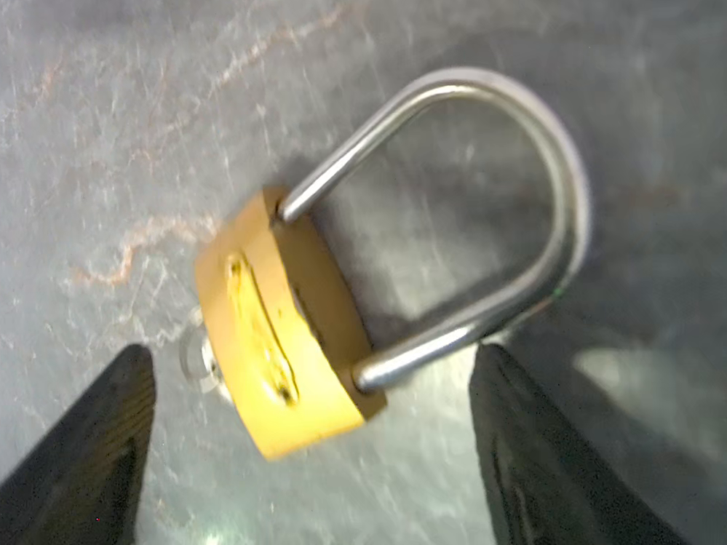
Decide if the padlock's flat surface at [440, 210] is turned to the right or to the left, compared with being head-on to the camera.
Left.

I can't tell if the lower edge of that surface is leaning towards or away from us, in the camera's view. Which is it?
Away.

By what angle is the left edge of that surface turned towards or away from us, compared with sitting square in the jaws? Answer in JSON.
{"direction": "away", "degrees": 44}

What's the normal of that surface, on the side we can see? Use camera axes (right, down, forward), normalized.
x=-0.61, y=0.31, z=-0.73

